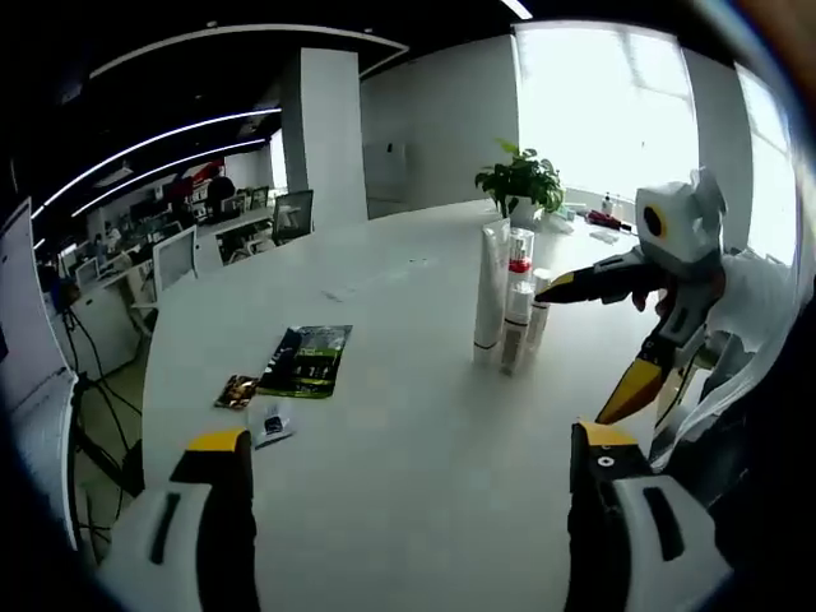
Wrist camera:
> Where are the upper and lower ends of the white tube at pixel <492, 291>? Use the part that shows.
<497, 219> and <483, 364>
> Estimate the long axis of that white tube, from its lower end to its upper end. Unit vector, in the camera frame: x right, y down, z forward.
x=-0.05, y=-0.88, z=-0.47
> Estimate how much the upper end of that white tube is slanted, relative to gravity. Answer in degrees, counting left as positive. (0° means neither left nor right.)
0
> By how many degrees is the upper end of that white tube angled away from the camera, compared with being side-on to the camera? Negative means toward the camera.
-26
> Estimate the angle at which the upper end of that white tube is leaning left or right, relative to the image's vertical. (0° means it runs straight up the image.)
5° right.
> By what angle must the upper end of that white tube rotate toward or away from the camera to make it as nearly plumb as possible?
Turn it 2° toward the camera.
